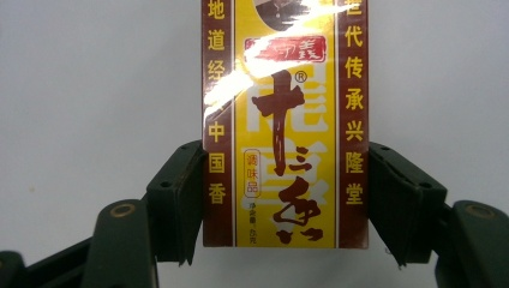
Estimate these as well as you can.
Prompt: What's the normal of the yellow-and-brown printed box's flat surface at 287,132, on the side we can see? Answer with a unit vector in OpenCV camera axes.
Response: [-0.06, 0.03, -1.00]

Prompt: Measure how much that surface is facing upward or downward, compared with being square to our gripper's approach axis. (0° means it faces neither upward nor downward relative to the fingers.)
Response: 16° upward

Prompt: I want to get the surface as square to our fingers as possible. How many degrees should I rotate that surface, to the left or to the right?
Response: turn it 4° to the right

